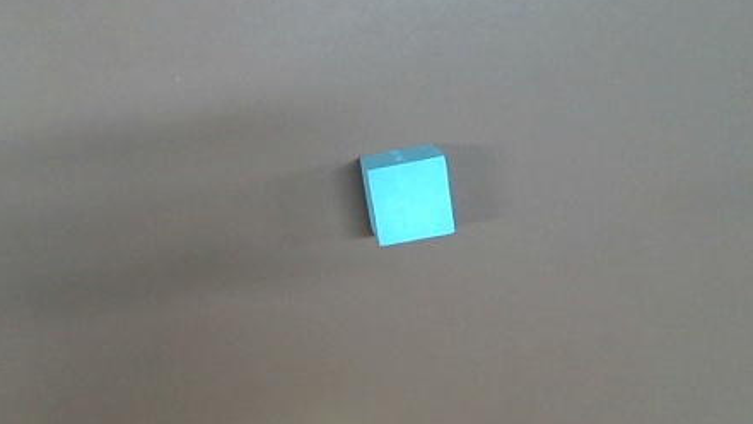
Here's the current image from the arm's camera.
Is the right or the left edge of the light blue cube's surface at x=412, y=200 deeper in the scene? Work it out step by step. Normal (right, down, forward): x=0.10, y=0.25, z=-0.96
Result: the right edge
